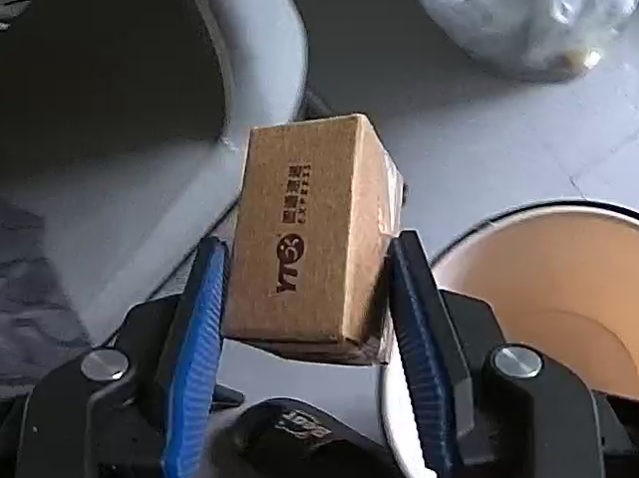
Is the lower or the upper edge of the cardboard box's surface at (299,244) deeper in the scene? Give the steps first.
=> Normal (right, down, forward): [-0.28, -0.32, -0.91]
Result: Upper.
